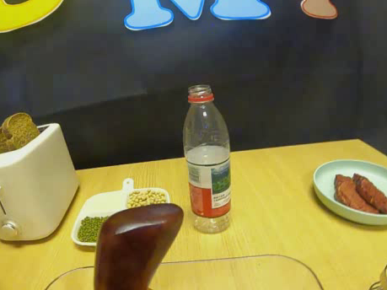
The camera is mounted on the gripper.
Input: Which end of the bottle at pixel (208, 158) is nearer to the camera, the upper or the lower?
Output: The upper end.
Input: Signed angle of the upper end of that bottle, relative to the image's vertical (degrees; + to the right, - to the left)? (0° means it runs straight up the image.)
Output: -5
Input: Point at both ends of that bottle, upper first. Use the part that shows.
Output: (199, 85) and (212, 232)
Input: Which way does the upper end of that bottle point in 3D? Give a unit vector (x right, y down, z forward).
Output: [-0.09, -0.98, -0.19]
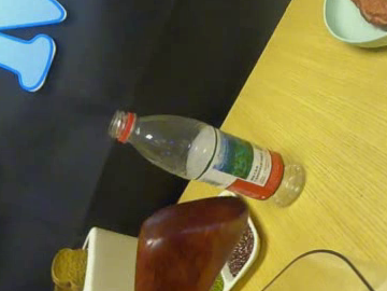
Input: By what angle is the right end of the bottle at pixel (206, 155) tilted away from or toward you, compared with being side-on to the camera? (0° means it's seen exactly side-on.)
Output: Away from me by 13°.
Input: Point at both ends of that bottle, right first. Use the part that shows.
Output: (301, 189) and (110, 121)
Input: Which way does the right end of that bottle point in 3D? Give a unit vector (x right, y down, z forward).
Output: [0.92, 0.37, 0.16]
